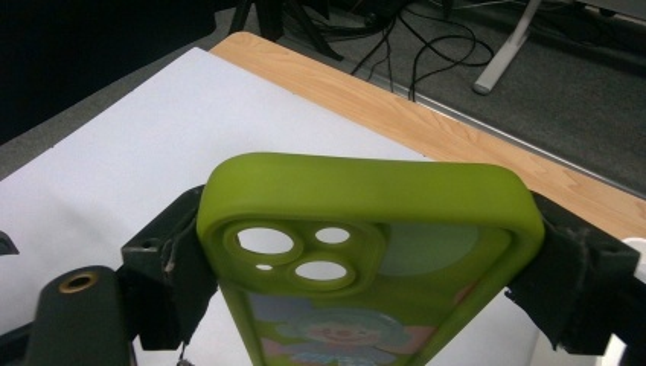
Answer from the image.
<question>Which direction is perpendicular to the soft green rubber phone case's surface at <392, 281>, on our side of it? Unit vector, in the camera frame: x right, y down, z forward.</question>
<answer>x=-0.02, y=0.71, z=-0.70</answer>
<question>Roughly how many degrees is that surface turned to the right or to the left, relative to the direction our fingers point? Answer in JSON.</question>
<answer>{"direction": "left", "degrees": 2}</answer>
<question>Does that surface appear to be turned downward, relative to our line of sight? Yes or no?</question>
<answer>yes</answer>
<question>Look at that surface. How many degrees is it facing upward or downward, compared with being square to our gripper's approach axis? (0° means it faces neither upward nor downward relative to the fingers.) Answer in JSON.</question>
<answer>{"direction": "down", "degrees": 27}</answer>
